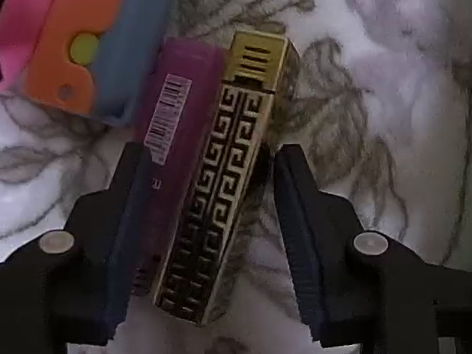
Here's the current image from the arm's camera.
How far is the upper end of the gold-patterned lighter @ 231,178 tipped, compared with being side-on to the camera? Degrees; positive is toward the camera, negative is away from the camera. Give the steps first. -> Ends: upper 274,33; lower 184,320
Axis, lower to upper (right, down, forward): (0.29, -0.96, -0.05)
Result: 4
